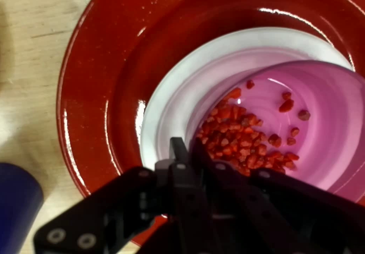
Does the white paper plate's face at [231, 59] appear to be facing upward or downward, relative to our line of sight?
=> down
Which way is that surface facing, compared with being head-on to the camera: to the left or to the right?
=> right
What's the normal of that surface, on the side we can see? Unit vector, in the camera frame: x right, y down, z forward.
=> (0.11, 0.48, -0.87)
